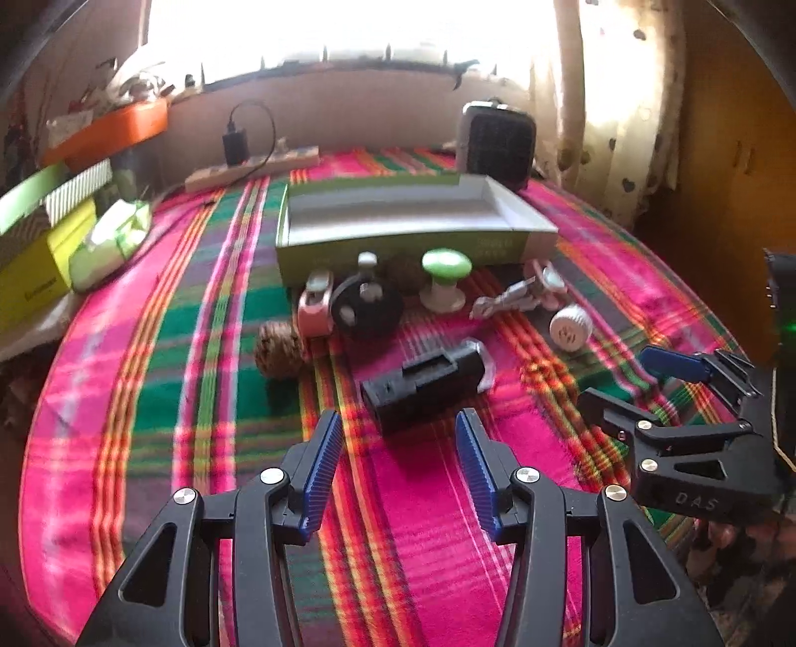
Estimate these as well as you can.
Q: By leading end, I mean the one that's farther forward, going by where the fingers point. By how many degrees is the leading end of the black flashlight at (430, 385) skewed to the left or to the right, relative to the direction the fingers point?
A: to the right by 66°
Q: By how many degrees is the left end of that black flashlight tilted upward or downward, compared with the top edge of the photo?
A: downward by 25°
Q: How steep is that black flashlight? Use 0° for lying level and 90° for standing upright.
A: 2°
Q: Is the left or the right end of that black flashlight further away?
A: the right end
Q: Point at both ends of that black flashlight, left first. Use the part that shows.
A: (369, 412) and (490, 356)
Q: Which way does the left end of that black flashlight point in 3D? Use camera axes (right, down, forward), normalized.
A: [-0.88, 0.32, -0.34]
